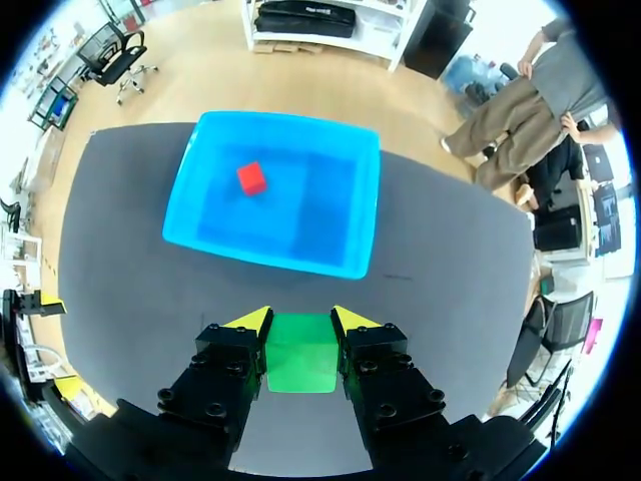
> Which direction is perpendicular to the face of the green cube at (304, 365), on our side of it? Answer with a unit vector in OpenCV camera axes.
[0.06, -0.01, -1.00]
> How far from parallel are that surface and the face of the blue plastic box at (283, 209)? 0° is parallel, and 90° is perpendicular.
4°
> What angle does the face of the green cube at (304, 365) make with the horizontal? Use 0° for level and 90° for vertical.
5°
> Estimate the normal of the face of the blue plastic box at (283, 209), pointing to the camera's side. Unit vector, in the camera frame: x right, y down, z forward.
[0.09, -0.08, -0.99]
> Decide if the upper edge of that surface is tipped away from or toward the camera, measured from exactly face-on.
Away from the camera
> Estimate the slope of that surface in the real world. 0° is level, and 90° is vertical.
1°
